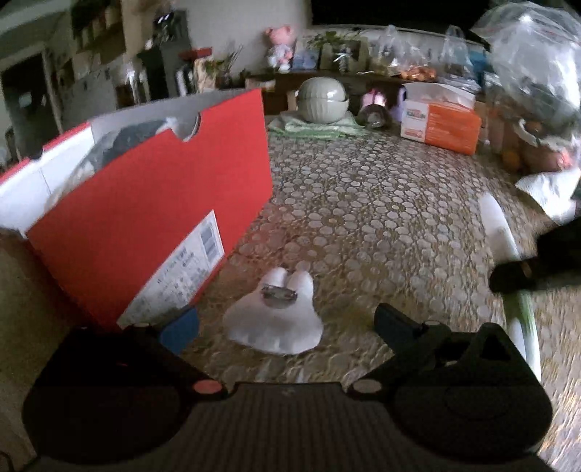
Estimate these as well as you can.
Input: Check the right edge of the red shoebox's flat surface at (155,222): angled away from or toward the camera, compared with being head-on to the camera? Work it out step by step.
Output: Normal (right, down, forward): [0.94, 0.18, -0.30]
Result: away from the camera
